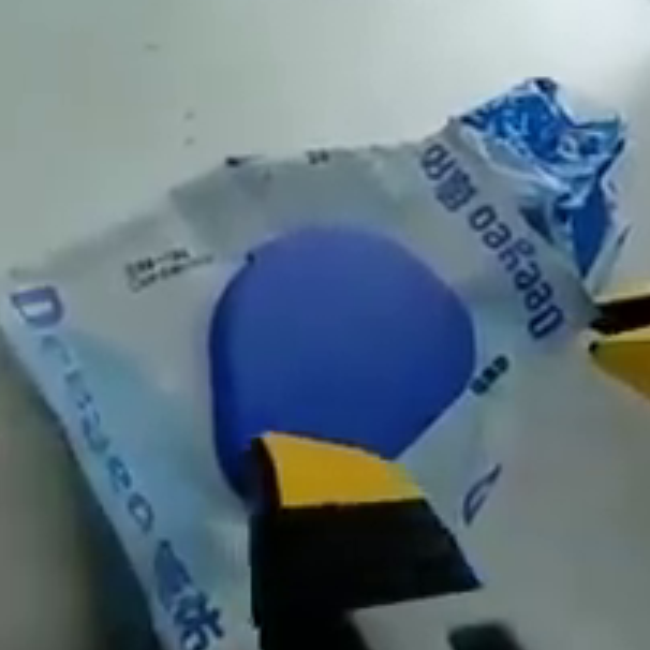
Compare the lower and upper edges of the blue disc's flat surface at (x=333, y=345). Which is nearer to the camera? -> lower
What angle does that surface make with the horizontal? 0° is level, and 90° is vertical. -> 2°
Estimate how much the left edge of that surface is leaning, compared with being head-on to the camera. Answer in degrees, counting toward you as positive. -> 42
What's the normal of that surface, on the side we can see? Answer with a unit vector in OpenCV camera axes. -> (0.62, -0.35, -0.70)
